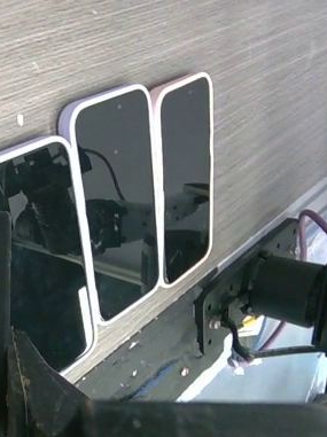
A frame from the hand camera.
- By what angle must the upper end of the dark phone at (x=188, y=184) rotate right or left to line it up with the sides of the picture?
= 0°
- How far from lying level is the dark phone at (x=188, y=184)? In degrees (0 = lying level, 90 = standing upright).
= 0°
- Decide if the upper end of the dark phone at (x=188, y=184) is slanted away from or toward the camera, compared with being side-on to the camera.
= toward the camera
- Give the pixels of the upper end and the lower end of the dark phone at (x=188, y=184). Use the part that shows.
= (x=188, y=78) and (x=187, y=283)
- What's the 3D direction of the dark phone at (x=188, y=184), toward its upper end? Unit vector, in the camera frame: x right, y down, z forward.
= [-0.04, -0.94, -0.35]
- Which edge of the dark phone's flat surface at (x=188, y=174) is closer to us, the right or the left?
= the left edge
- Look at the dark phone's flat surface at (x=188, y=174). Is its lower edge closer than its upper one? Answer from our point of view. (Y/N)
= N
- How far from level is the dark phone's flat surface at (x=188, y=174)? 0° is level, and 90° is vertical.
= 1°
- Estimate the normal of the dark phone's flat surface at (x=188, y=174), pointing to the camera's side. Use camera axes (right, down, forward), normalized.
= [0.85, 0.15, -0.50]
